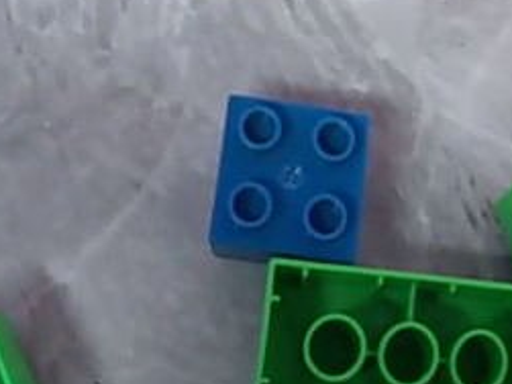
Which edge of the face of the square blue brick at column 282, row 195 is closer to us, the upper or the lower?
Lower
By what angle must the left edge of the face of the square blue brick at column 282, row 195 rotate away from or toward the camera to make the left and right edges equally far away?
0°
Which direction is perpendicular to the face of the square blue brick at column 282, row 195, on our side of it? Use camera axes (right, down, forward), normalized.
x=-0.04, y=-0.23, z=-0.97
